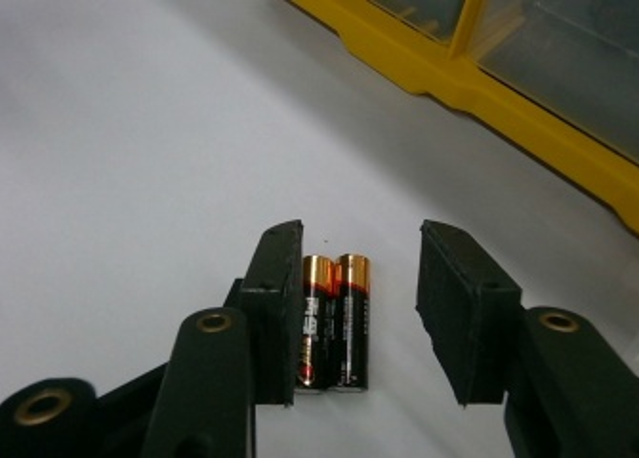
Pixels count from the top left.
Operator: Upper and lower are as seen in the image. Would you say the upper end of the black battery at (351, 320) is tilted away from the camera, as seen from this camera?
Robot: yes
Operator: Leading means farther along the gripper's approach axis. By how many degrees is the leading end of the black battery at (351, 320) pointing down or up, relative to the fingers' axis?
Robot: up by 42°
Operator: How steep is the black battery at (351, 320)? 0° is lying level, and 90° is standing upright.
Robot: 0°
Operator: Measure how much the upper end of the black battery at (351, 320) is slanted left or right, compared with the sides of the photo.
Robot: right by 3°
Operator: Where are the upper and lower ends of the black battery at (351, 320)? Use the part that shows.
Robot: (354, 255) and (347, 390)
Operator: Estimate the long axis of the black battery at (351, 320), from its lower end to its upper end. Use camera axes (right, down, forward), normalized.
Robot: (0.09, -0.86, 0.50)
